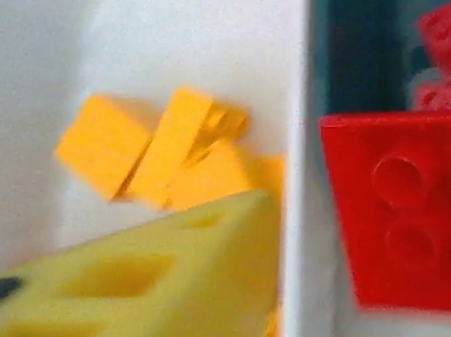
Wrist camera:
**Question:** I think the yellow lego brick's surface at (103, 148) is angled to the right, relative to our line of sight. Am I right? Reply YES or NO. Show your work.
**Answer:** Normal (right, down, forward): [-0.53, -0.05, -0.85]
Result: NO

